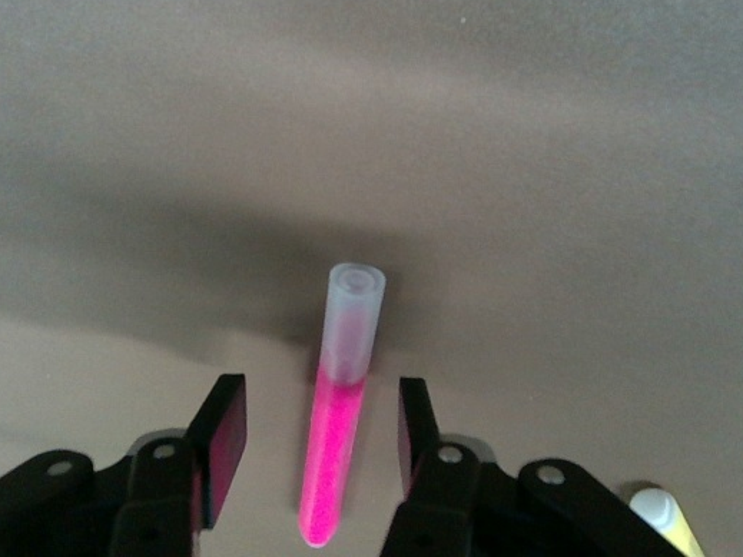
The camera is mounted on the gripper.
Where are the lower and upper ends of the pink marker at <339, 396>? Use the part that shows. <315, 547> and <359, 264>
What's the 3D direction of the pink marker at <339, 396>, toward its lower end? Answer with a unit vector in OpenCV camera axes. (-0.14, 0.79, 0.60)
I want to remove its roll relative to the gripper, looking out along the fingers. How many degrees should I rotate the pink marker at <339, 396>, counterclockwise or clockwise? turn it counterclockwise by 9°
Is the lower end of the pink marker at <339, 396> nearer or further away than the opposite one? further away
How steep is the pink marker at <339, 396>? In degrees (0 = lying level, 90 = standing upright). 2°
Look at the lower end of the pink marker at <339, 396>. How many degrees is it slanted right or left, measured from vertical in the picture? left by 9°
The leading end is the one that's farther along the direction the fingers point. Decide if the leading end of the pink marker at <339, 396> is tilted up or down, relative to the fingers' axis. down
